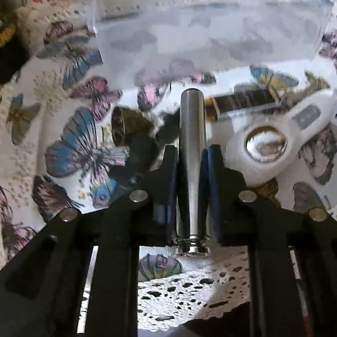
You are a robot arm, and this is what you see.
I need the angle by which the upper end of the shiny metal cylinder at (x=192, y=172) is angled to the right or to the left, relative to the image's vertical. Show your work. Ends: upper (x=191, y=88); lower (x=193, y=256)
Result: 1 deg left.
